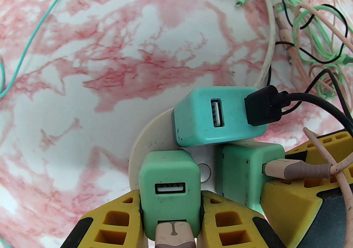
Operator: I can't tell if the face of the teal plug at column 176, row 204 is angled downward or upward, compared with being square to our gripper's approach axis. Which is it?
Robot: Upward.
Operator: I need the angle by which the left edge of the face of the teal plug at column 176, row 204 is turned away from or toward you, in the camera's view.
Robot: Toward me by 4°.
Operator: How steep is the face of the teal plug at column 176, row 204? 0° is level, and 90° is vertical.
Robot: 6°.
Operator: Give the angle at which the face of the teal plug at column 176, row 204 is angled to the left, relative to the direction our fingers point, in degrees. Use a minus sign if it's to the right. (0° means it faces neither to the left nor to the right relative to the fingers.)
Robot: 1
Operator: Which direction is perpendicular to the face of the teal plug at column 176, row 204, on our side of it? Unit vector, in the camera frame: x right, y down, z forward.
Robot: (0.06, -0.05, -1.00)
